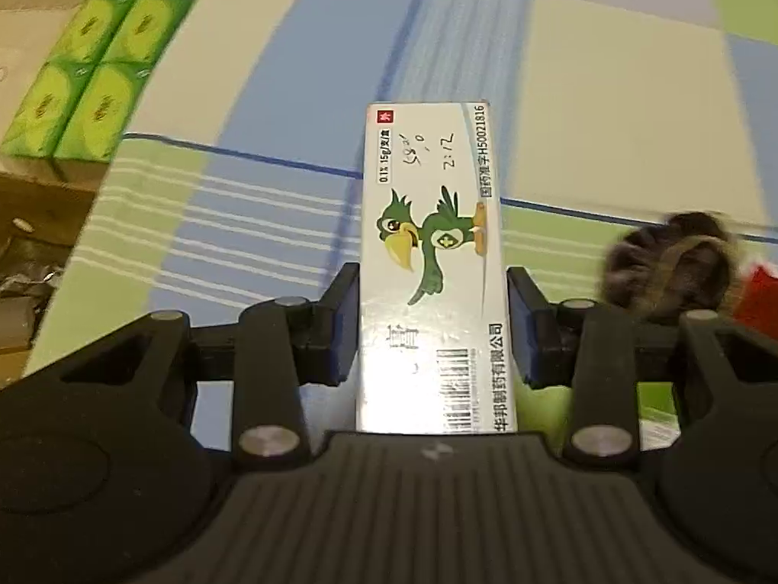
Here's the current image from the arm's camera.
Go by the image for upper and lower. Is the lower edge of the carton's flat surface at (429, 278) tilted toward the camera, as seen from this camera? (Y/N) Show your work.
Normal (right, down, forward): (-0.05, -0.33, -0.94)
Result: Y

